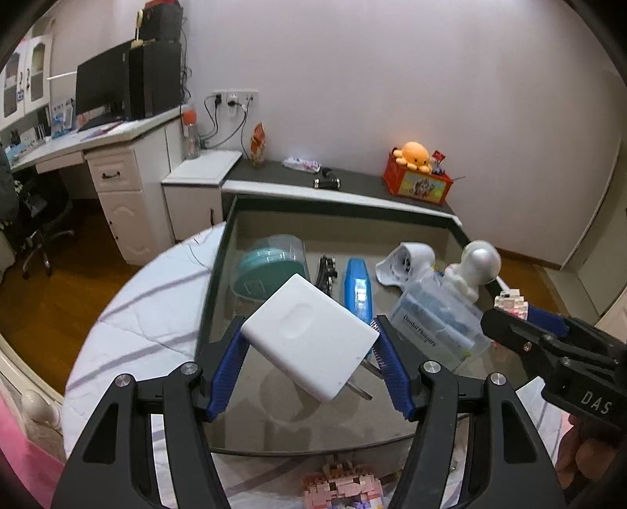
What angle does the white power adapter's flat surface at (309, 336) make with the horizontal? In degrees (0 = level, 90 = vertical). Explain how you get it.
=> Normal (right, down, forward): (0.04, -0.64, -0.76)
Up: (0.15, -0.72, -0.68)
Result: 9°
